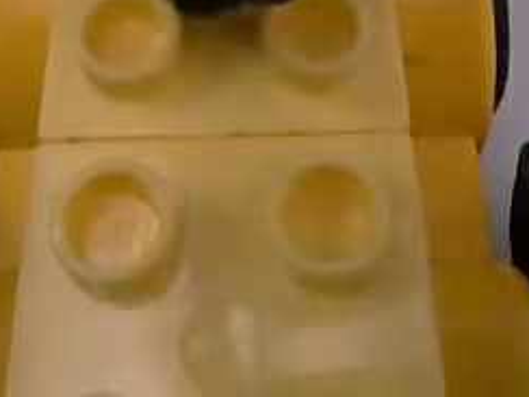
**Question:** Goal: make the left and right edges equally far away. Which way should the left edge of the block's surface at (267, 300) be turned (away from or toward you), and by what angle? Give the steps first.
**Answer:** Normal (right, down, forward): x=-0.02, y=-0.26, z=-0.97
Result: turn it toward me by 1 degree

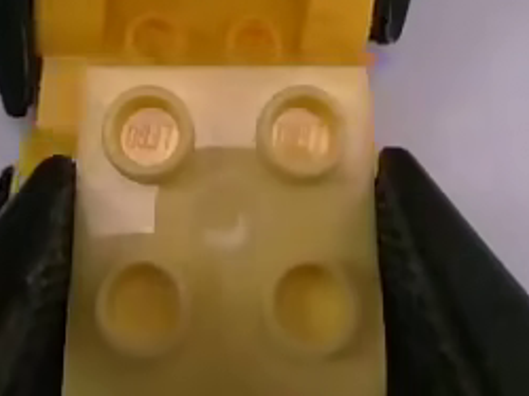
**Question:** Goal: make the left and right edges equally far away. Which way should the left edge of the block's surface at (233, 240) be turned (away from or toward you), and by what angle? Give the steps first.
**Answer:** Normal (right, down, forward): x=0.07, y=-0.11, z=-0.99
Result: turn it away from me by 2 degrees

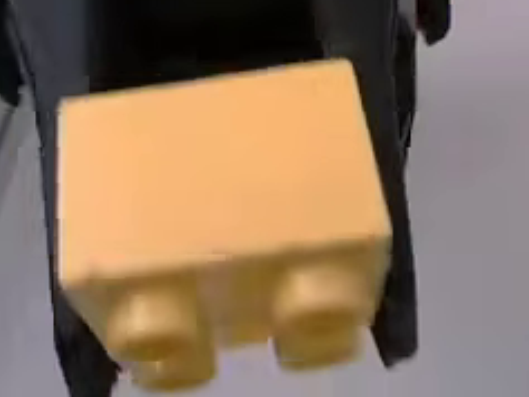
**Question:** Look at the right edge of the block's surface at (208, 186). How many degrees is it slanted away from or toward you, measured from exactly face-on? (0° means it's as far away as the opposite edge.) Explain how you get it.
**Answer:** Normal (right, down, forward): x=-0.06, y=-0.34, z=-0.94
Result: toward me by 7 degrees

